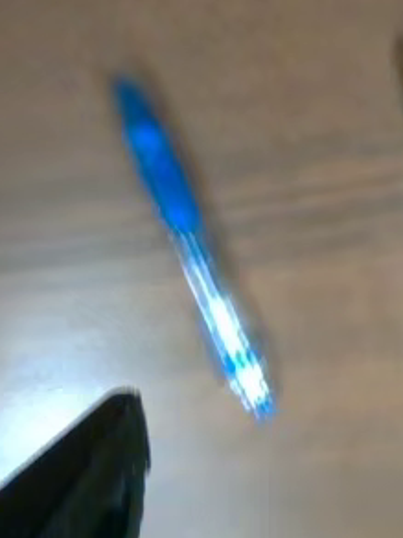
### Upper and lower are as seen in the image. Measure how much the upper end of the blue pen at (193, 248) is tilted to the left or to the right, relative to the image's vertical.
22 degrees left

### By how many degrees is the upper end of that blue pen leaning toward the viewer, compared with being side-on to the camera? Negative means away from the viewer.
22

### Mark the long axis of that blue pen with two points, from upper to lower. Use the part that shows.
(122, 75) and (264, 419)

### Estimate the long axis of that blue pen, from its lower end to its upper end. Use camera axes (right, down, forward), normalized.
(-0.36, -0.86, -0.37)

